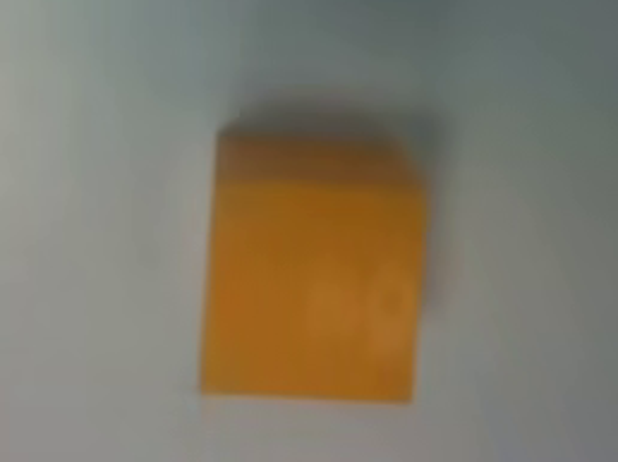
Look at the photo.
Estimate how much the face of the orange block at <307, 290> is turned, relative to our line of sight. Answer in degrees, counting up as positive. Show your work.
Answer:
Normal (right, down, forward): (0.07, 0.23, -0.97)
Result: -16
